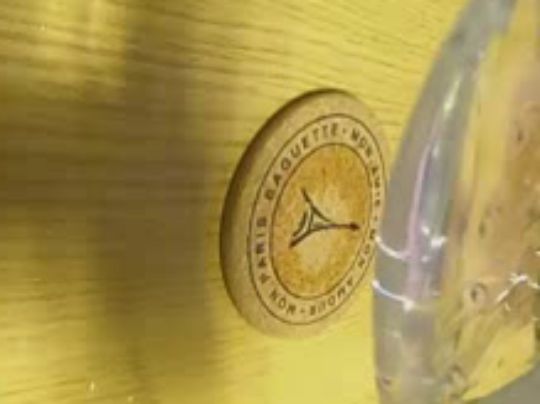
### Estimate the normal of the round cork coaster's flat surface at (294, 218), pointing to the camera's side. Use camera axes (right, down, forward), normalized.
[0.74, 0.14, -0.66]

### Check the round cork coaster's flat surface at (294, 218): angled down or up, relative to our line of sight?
down

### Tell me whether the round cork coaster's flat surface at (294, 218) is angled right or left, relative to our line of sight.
right

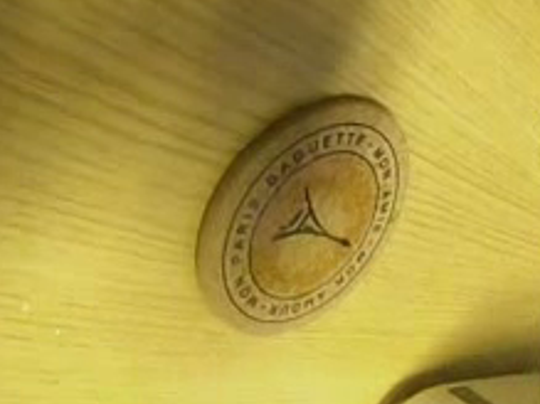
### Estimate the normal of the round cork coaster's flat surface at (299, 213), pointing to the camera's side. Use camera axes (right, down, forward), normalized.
[0.64, 0.36, -0.68]

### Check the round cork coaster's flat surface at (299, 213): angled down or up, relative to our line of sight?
down

